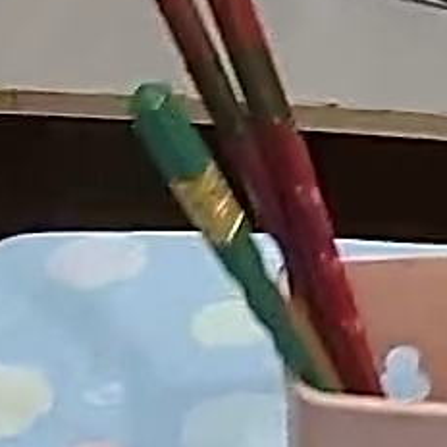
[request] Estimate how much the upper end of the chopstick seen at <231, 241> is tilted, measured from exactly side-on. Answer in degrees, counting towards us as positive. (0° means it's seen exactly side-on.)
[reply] 49
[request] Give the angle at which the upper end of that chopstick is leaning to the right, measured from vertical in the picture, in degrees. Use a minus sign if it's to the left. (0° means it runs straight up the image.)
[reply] -30
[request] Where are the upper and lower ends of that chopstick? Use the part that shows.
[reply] <140, 86> and <322, 397>
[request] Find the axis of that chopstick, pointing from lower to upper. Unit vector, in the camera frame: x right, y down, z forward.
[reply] (-0.35, -0.60, -0.72)
